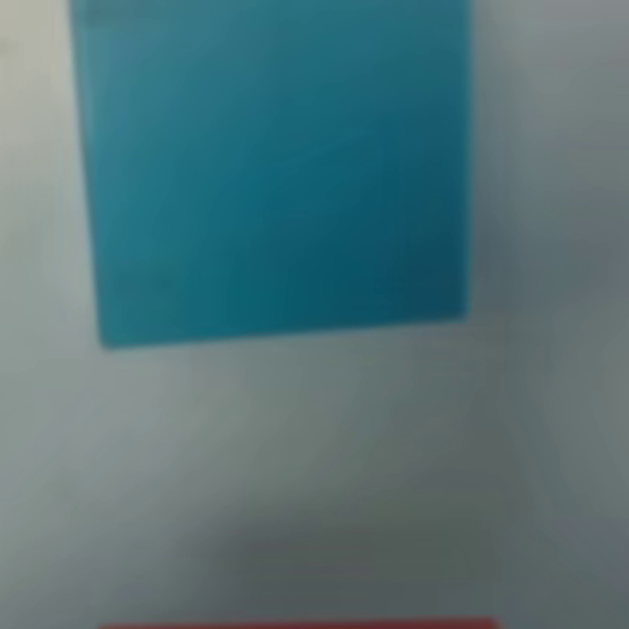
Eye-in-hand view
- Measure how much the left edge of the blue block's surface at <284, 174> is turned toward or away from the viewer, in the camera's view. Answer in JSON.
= {"direction": "toward", "degrees": 6}
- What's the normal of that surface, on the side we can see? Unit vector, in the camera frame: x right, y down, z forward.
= x=0.14, y=0.12, z=-0.98
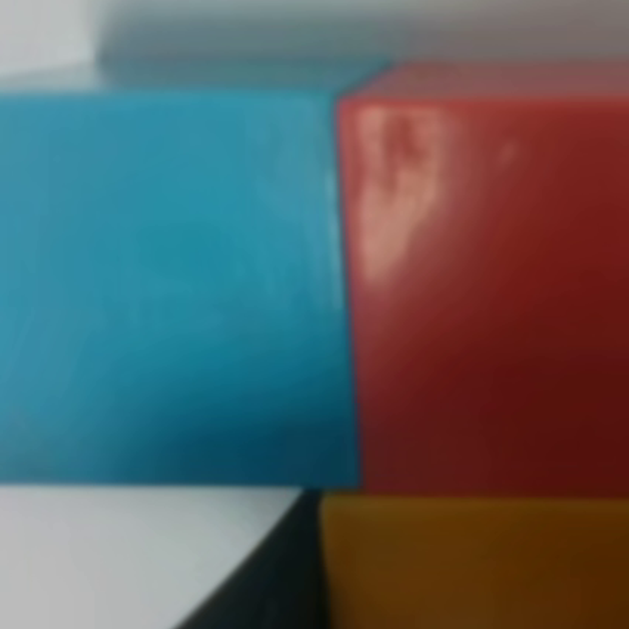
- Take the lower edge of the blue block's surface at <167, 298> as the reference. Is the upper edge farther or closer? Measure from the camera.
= Closer
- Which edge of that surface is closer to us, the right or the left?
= The right edge
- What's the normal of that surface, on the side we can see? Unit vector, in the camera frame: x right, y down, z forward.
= x=-0.22, y=0.34, z=-0.91
